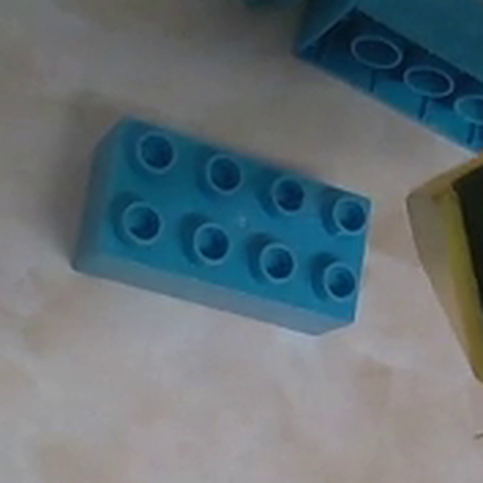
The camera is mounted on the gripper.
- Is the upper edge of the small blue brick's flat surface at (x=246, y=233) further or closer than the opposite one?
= Further
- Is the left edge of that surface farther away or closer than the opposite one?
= Closer
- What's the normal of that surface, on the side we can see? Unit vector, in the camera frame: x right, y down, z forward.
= x=0.40, y=-0.22, z=-0.89
